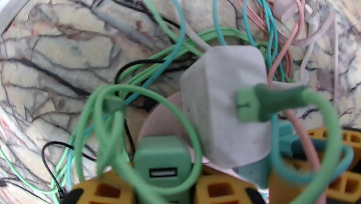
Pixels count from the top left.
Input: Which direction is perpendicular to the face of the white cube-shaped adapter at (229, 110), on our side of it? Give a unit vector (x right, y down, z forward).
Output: [0.15, -0.04, -0.99]
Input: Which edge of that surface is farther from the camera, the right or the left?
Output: the right edge
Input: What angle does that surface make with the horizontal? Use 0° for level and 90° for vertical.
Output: 2 degrees
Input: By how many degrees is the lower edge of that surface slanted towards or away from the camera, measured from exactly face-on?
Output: 0 degrees
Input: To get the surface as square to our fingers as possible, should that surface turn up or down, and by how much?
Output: turn it 36 degrees down
